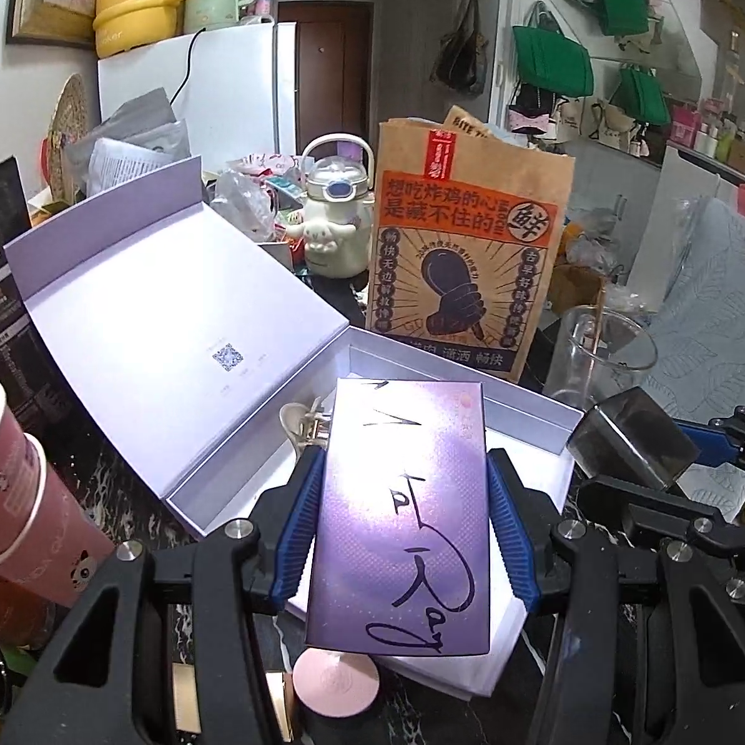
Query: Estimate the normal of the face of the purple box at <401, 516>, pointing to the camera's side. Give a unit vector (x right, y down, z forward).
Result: x=-0.04, y=-0.55, z=-0.84
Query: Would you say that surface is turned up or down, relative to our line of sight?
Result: up
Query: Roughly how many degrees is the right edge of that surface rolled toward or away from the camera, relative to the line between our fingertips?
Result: 1° away from the camera
